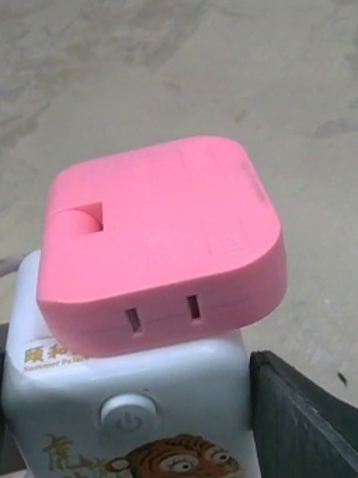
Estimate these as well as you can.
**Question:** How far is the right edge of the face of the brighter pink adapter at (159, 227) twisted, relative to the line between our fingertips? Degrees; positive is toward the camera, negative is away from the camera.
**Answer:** 13

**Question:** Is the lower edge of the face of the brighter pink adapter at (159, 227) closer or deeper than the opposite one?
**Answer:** Closer

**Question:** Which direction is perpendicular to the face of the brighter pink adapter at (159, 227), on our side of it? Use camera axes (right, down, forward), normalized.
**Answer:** [-0.19, -0.77, -0.61]

